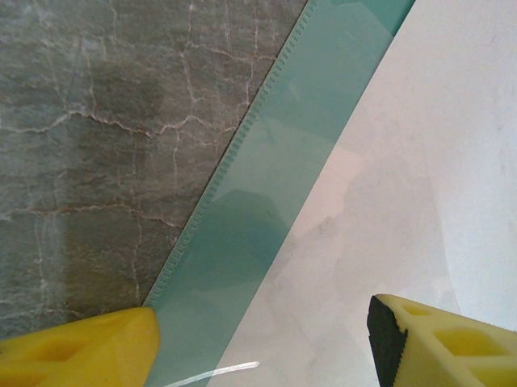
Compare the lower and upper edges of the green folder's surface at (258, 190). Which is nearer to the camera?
Upper

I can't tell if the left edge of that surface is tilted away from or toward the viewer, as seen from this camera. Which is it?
Toward

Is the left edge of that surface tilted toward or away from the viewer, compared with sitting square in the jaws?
Toward

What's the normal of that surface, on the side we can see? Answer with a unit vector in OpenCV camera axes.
(0.42, 0.21, -0.88)

